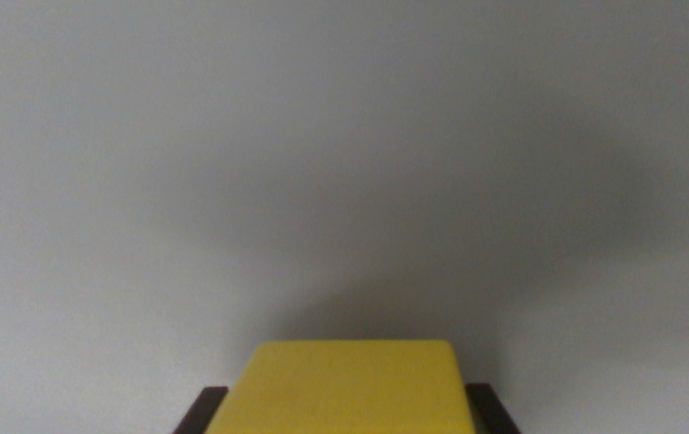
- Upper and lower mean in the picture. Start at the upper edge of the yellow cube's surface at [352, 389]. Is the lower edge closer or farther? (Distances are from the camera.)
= closer
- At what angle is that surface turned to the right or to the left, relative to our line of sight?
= to the left by 4°
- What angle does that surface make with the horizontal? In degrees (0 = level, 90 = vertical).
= 84°
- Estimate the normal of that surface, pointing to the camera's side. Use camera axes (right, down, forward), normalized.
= [-0.04, -0.96, -0.27]
